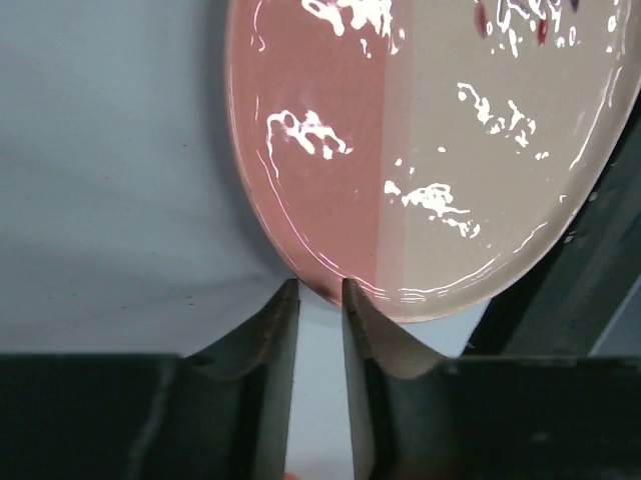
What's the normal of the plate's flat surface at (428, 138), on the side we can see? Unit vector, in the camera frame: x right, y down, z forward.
(0.45, 0.32, -0.83)
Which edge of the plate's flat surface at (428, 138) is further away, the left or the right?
the right edge
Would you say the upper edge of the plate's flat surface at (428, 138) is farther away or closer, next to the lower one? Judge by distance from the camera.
closer
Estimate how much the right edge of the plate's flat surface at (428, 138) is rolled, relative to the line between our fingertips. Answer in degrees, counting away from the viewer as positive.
27
